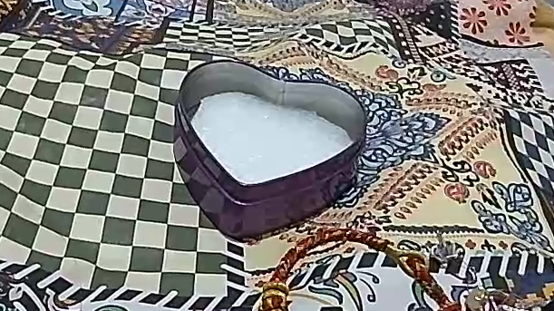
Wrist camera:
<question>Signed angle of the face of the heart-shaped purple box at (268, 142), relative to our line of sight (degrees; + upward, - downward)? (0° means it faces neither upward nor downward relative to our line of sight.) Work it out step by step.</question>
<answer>Normal (right, down, forward): [0.15, -0.68, -0.71]
Result: 45</answer>
